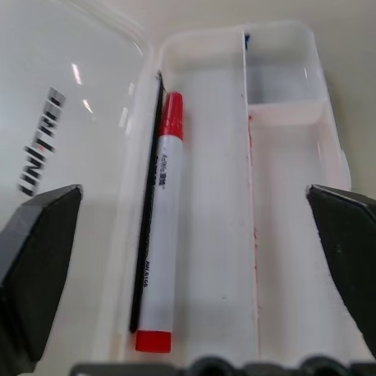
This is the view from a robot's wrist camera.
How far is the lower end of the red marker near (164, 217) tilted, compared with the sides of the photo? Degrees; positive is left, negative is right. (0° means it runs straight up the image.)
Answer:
5
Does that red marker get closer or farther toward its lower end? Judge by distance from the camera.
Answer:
closer
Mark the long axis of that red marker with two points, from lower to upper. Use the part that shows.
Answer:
(153, 352) and (174, 92)
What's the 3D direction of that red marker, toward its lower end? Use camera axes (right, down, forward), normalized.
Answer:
[-0.05, 0.91, -0.42]
